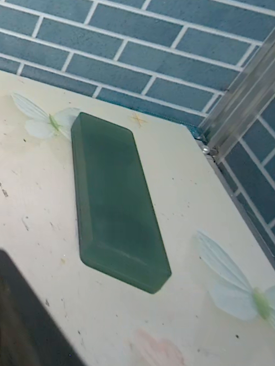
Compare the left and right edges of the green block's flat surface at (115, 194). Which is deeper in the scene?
the right edge

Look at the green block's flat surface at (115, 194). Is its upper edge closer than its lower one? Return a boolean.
false

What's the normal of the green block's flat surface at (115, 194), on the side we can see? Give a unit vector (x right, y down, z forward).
(0.41, -0.70, -0.59)

